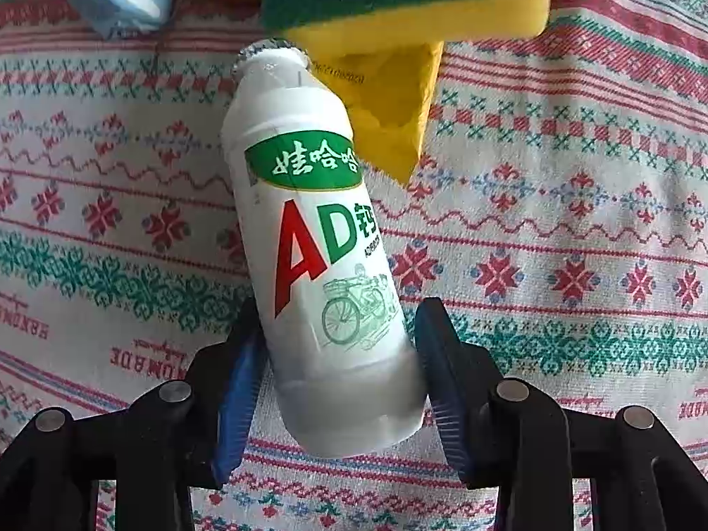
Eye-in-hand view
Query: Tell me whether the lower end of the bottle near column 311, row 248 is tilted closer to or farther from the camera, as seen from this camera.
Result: closer
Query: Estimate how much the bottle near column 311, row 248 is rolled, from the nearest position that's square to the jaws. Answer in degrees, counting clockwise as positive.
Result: -17
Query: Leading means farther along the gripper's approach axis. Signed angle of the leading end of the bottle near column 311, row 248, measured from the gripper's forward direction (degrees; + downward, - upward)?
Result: -59
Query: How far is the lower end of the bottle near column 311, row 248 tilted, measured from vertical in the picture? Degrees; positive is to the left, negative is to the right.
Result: -14
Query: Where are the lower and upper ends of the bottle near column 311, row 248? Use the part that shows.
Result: column 367, row 452 and column 262, row 41
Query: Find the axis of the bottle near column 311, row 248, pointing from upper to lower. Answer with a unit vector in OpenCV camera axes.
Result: (0.26, 0.96, -0.12)
